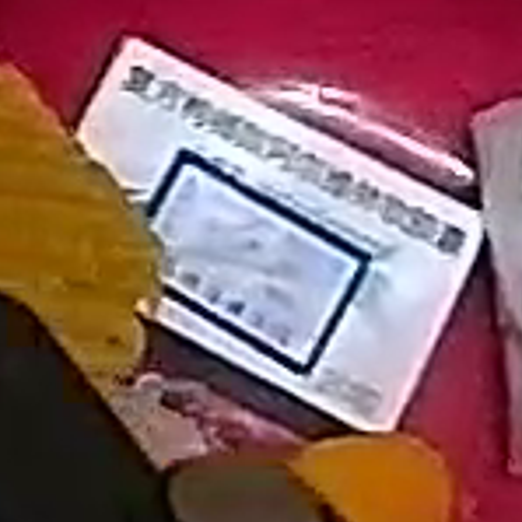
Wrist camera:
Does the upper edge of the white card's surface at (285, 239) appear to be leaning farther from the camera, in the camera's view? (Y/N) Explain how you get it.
Normal (right, down, forward): x=0.18, y=-0.24, z=-0.96
Result: Y
